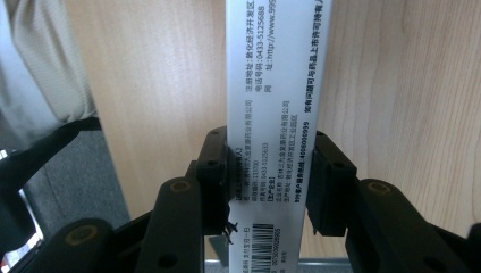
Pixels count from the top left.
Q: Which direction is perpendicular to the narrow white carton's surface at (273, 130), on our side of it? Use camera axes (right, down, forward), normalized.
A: x=-0.04, y=0.35, z=-0.94
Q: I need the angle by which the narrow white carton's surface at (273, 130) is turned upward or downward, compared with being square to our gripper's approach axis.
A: downward by 3°
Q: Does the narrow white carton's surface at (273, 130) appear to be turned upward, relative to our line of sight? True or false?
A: false
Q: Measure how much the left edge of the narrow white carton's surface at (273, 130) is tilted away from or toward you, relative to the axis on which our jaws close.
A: away from me by 2°
